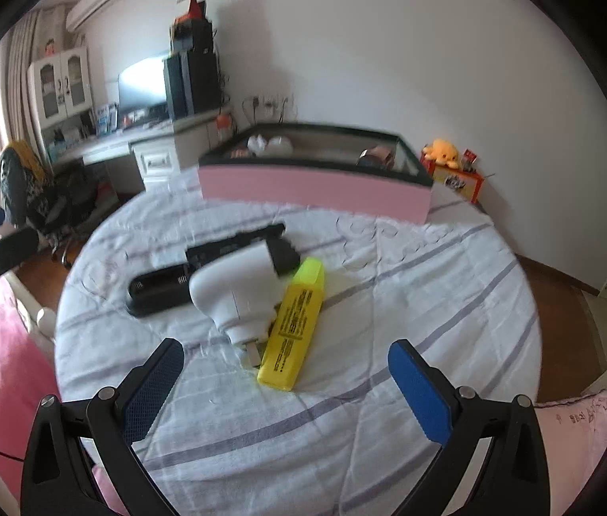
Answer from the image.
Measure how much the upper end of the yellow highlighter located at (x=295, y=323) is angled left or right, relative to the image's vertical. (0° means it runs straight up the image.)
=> Right by 18°.
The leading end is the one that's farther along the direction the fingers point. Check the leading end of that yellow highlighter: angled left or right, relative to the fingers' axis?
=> Right.
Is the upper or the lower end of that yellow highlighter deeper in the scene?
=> Upper.
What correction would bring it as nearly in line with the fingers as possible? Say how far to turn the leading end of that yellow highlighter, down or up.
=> Turn it down by 32°.
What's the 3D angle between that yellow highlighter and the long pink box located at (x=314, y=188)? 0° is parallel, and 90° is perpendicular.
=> 87°.
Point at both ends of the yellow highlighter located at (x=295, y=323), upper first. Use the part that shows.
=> (x=315, y=258) and (x=274, y=388)
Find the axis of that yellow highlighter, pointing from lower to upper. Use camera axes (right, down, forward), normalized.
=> x=0.23, y=-0.66, z=0.72
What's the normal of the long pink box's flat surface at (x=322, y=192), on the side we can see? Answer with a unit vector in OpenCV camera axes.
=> x=-0.18, y=0.61, z=-0.77
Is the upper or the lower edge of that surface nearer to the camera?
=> Upper.
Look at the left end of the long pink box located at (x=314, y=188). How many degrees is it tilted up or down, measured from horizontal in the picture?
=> Up by 7°.
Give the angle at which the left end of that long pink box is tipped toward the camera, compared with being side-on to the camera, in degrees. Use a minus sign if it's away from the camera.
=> -7
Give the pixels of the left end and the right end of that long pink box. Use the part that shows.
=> (x=197, y=182) and (x=429, y=208)
